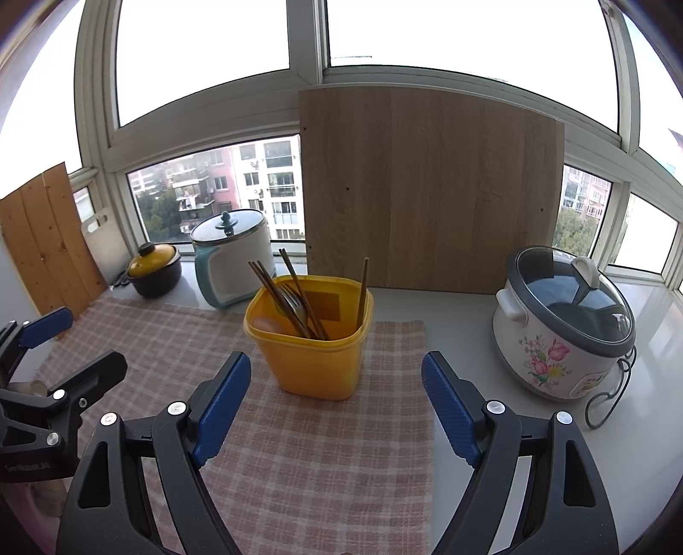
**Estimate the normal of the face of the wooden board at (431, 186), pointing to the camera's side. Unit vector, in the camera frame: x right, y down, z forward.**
x=-0.16, y=0.43, z=-0.89

